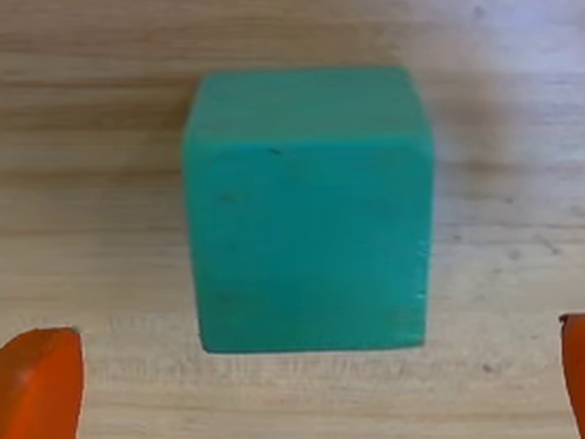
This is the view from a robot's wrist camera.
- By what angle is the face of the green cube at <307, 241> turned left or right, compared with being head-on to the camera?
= 1 degree right
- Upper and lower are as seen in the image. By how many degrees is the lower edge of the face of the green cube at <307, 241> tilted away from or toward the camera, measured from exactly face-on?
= 26 degrees away
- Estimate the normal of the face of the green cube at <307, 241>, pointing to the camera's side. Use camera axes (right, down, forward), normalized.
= [-0.01, 0.41, -0.91]
